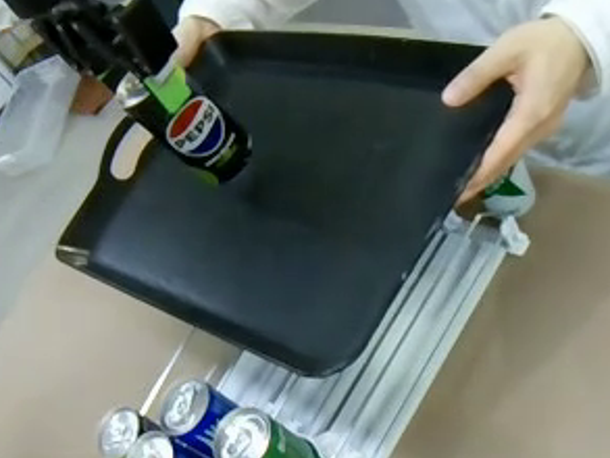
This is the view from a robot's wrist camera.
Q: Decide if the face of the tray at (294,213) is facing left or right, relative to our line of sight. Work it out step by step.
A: Normal (right, down, forward): x=-0.54, y=-0.49, z=-0.69
Result: left
